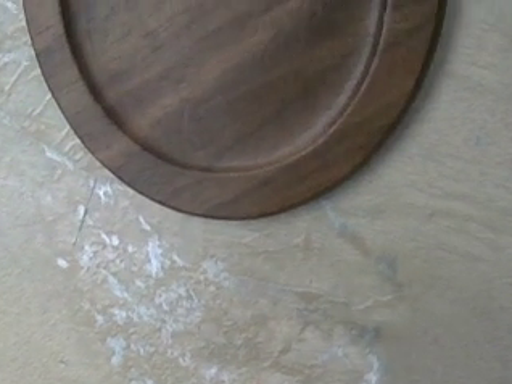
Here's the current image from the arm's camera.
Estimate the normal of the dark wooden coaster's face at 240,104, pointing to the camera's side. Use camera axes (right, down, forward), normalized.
x=-0.24, y=0.17, z=-0.96
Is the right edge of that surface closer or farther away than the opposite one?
closer
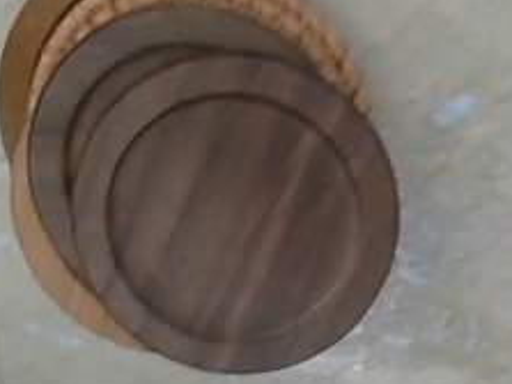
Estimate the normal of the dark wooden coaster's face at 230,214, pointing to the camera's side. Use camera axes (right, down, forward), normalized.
x=-0.03, y=0.19, z=-0.98
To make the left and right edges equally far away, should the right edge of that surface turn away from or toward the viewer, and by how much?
turn it 3 degrees away from the viewer
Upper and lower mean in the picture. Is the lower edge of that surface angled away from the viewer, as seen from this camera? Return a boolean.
true
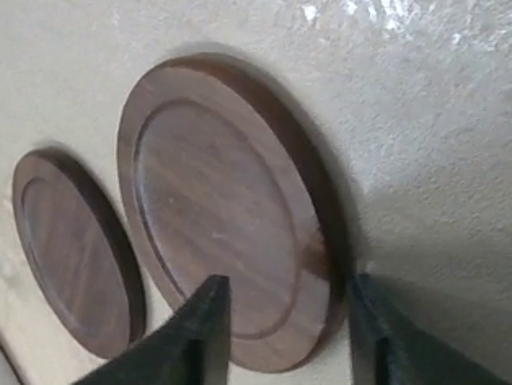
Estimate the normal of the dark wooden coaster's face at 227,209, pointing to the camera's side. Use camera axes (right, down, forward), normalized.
x=-0.73, y=0.32, z=-0.60
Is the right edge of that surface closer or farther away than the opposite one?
closer
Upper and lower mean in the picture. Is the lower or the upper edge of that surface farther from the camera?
lower
